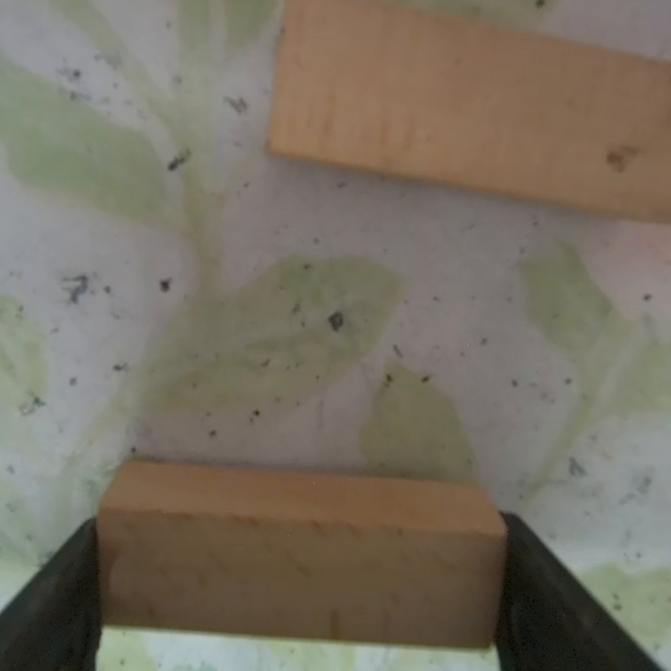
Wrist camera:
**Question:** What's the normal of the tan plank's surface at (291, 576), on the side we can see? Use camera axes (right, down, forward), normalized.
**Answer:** x=0.07, y=0.23, z=-0.97

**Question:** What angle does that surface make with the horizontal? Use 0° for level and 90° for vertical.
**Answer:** 5 degrees

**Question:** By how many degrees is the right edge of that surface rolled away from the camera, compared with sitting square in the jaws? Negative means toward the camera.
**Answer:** -1

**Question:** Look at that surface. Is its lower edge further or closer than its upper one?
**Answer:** Further

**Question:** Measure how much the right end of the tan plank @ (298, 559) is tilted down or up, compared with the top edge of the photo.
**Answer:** Down by 5 degrees

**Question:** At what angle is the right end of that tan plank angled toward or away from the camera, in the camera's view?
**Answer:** Away by 2 degrees

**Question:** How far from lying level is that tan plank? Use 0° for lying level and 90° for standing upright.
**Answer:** 4 degrees

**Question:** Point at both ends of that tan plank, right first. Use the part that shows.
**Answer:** (511, 576) and (91, 542)

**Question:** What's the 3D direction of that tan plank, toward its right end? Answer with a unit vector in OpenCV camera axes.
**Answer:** x=0.99, y=0.07, z=0.08

